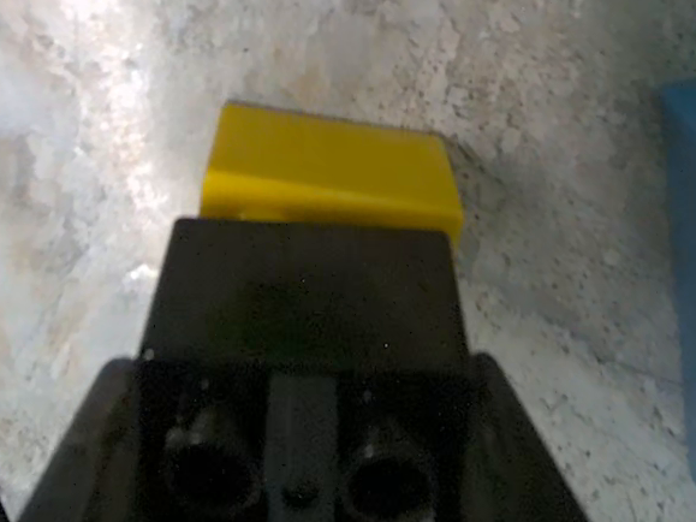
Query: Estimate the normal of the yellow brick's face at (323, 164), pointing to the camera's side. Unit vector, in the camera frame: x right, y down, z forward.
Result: [0.16, -0.76, -0.63]
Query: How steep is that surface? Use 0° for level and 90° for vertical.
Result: 87°
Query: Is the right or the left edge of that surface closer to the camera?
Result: The left edge
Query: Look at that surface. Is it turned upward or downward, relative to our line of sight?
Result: Upward
